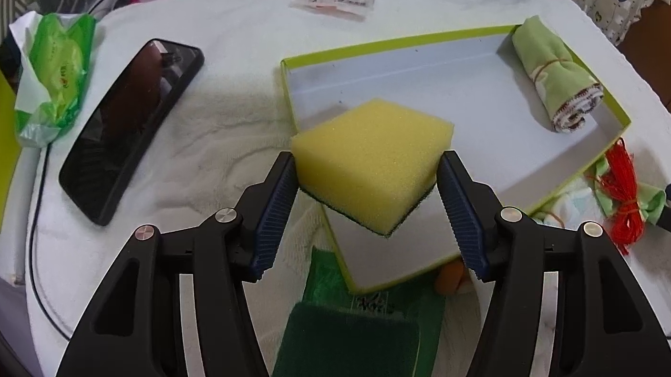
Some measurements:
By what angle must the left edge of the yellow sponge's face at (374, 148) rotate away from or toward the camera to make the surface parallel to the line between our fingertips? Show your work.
Normal (right, down, forward): [0.02, -0.67, -0.74]
Line between the fingertips: [1.00, 0.02, -0.09]
Result: turn it 4° away from the camera
